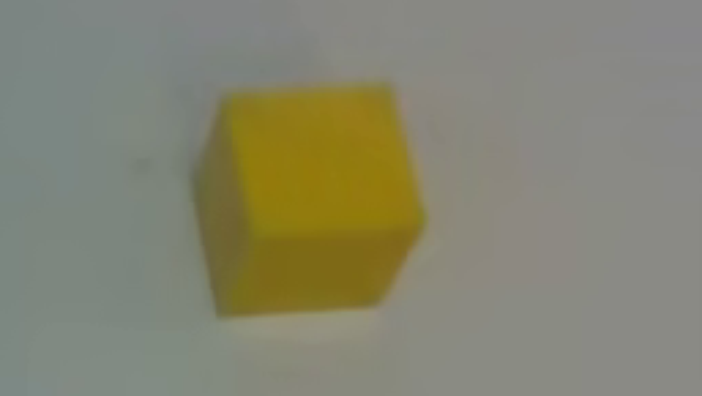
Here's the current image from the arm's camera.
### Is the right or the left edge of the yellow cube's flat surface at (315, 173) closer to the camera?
Left.

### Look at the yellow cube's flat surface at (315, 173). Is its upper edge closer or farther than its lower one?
Farther.

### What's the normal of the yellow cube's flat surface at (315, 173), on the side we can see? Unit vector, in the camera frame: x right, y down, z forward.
x=0.24, y=-0.55, z=-0.80

